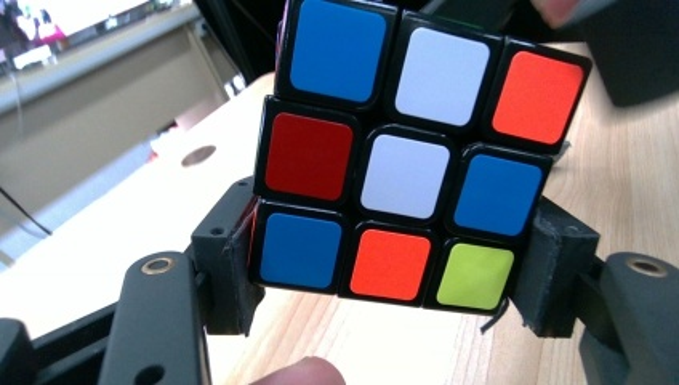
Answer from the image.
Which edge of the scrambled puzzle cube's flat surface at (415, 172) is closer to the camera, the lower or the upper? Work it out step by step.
Normal (right, down, forward): x=0.01, y=0.27, z=-0.96
Result: The upper edge
